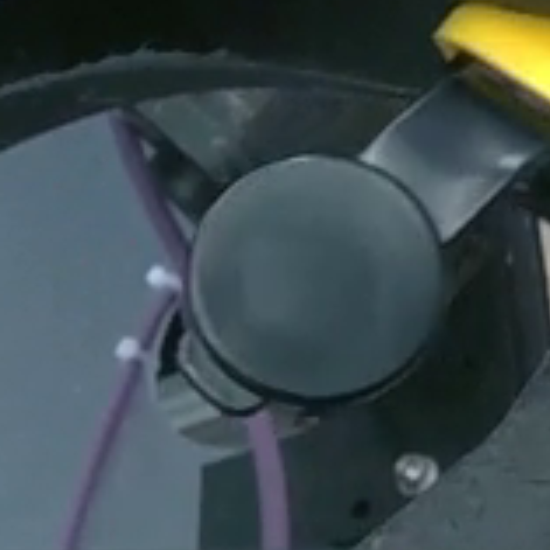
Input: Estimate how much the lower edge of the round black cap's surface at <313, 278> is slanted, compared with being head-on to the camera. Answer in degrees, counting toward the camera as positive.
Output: 8
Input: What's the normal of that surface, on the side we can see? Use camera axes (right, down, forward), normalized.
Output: [-0.01, -0.15, -0.99]
